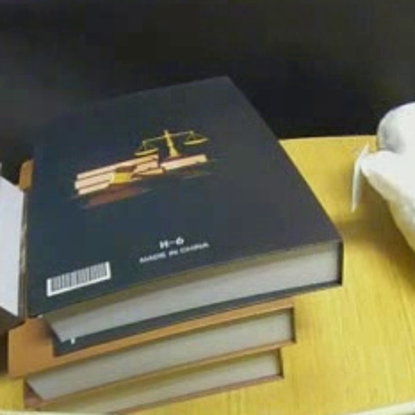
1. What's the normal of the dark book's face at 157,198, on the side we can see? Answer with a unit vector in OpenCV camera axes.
[-0.17, -0.78, -0.60]
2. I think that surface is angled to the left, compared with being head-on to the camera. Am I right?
yep
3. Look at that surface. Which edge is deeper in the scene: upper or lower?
the upper edge
